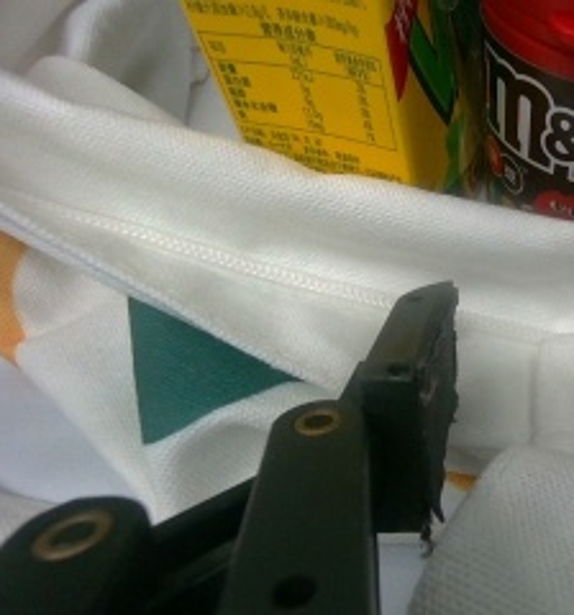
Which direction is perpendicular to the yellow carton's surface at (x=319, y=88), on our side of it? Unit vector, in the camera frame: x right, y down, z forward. x=-0.47, y=0.74, z=-0.48
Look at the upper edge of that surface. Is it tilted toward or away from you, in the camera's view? toward
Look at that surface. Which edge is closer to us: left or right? right
